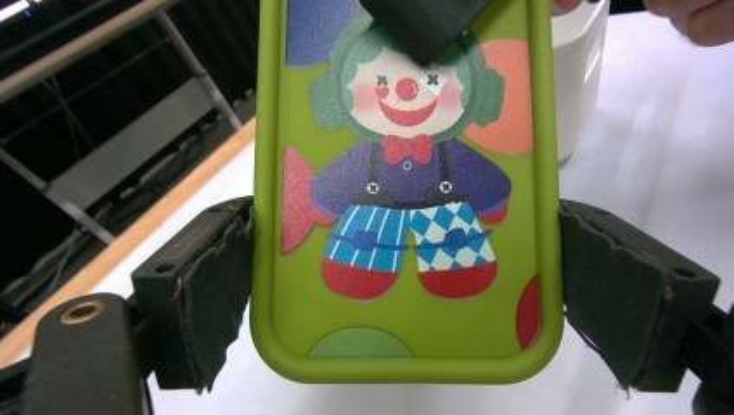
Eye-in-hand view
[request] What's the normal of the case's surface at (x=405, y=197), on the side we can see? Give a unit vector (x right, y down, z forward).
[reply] (-0.01, -0.17, -0.99)
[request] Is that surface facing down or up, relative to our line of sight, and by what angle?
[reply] 11° up.
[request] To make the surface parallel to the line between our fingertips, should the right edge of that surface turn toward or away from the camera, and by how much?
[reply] Turn it 1° away from the camera.
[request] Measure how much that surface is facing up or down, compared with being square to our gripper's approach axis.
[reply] 27° up.
